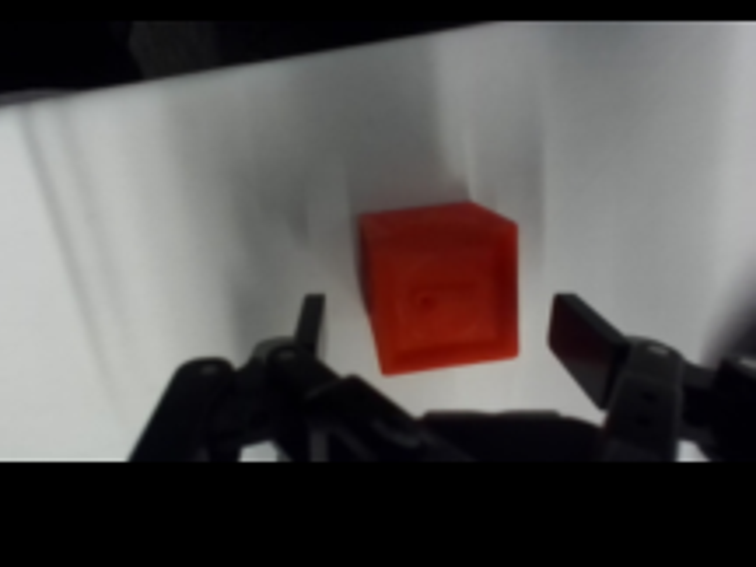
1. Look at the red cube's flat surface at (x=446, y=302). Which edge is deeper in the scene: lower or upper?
Lower.
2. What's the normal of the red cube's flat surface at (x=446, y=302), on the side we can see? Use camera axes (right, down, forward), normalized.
(0.05, 0.34, -0.94)
